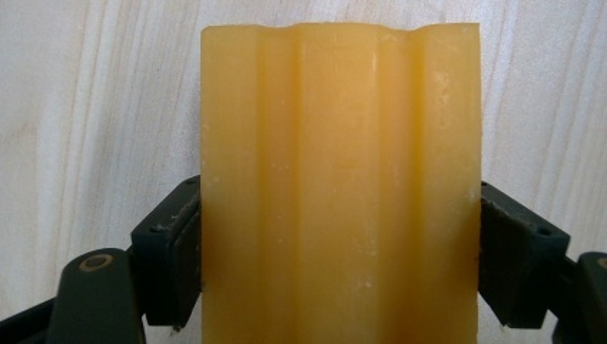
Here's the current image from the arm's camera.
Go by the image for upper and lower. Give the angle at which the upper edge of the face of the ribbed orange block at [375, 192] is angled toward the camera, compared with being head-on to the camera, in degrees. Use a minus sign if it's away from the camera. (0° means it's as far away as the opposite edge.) 7
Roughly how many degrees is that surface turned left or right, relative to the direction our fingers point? 4 degrees right
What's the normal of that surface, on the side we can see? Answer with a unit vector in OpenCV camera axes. x=0.06, y=0.05, z=-1.00
